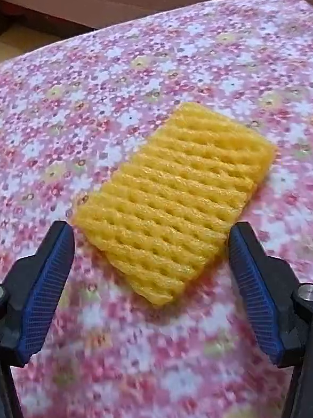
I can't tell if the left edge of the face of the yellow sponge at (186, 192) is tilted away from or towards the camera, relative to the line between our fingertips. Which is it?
away
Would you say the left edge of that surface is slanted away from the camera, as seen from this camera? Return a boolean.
true
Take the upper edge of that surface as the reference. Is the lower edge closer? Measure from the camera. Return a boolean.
true
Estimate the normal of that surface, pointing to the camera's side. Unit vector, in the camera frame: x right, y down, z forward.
x=-0.21, y=-0.42, z=-0.88
